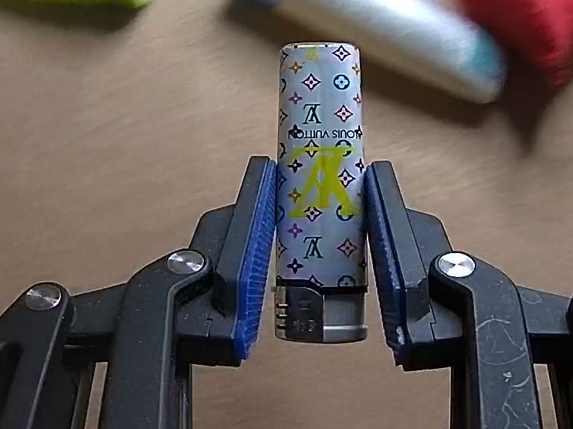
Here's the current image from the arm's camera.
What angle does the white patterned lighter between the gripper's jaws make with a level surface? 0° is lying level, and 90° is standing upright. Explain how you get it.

Ends: upper (318, 42); lower (321, 342)
Axis, lower to upper (right, down, forward): x=0.01, y=-1.00, z=0.08
Up: x=0.13, y=-0.21, z=-0.97
Result: 8 degrees

